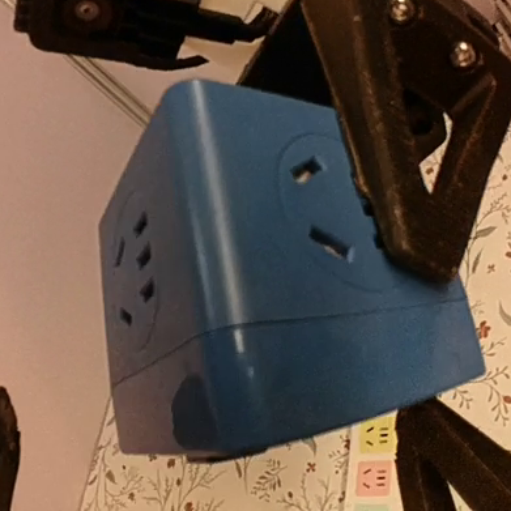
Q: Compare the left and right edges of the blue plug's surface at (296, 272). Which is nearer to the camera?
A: left
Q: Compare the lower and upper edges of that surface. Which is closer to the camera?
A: lower
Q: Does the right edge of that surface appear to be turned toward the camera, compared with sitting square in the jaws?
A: no
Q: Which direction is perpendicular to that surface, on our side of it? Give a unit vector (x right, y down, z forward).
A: x=0.44, y=-0.32, z=-0.84
